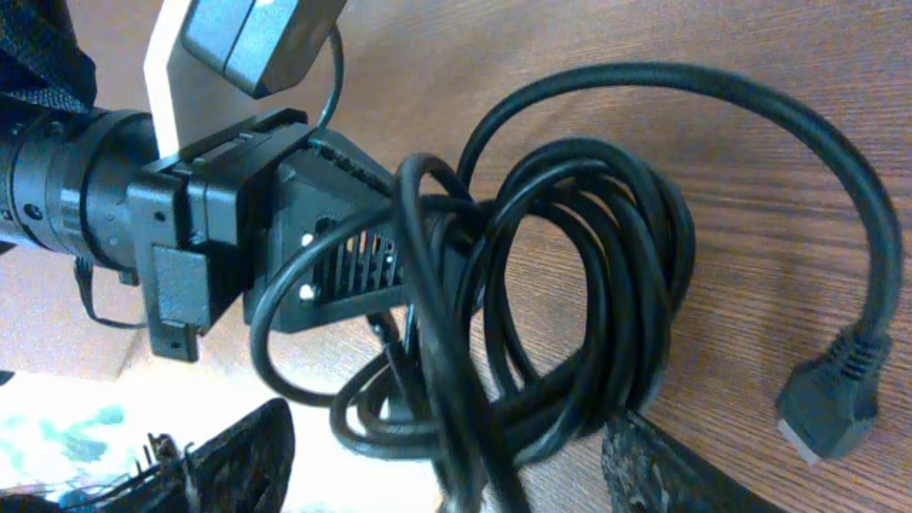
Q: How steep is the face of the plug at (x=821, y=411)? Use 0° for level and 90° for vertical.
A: 8°
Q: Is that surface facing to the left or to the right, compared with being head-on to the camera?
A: Left
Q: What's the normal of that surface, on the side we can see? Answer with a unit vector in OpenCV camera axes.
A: x=-0.77, y=-0.29, z=-0.57
